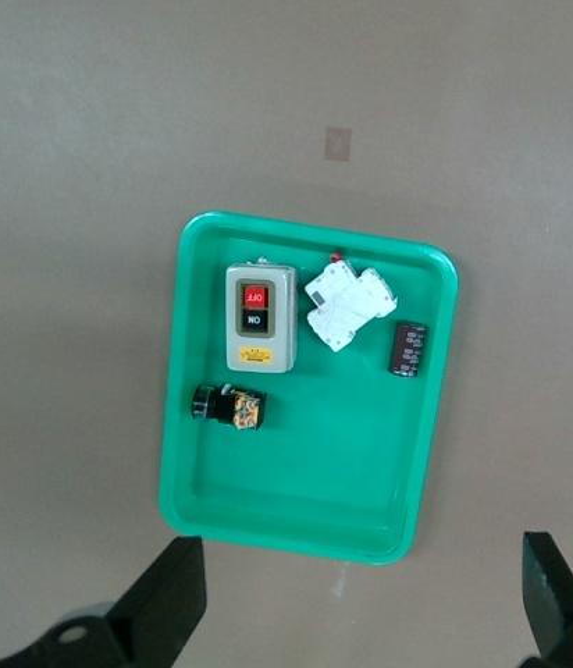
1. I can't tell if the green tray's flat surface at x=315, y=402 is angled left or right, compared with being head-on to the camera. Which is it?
Left
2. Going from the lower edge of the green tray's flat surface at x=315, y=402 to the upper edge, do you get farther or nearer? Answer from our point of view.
Nearer
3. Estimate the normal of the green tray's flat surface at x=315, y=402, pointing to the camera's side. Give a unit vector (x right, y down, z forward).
[-0.22, 0.20, -0.96]
